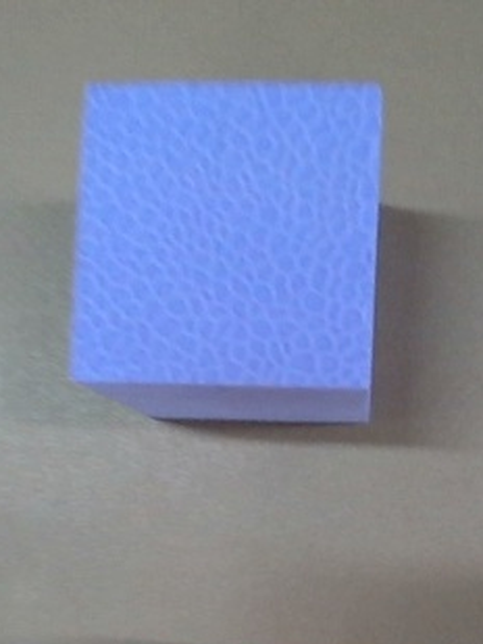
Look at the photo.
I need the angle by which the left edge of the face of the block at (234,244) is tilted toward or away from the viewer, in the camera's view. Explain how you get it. Normal (right, down, forward): [-0.14, -0.22, -0.96]
Result: away by 9°
